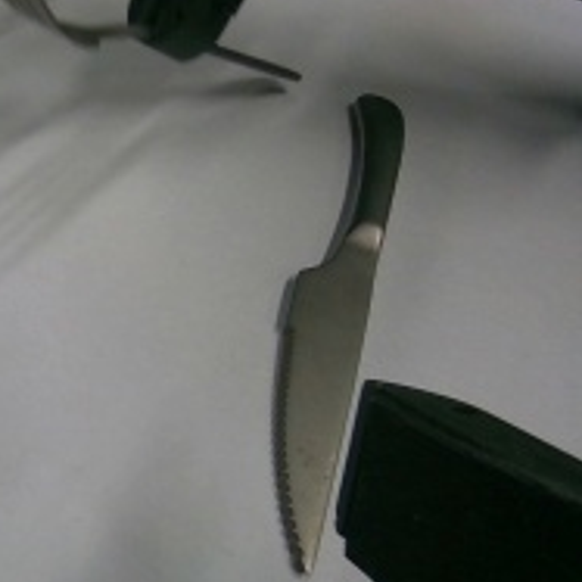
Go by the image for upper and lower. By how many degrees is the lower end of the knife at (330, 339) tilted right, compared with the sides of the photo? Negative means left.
-14
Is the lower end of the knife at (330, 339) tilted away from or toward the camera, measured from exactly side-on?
Toward
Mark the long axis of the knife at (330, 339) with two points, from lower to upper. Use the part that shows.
(274, 563) and (390, 94)
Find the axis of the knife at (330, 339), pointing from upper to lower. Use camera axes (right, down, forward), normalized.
(-0.16, 0.58, -0.80)
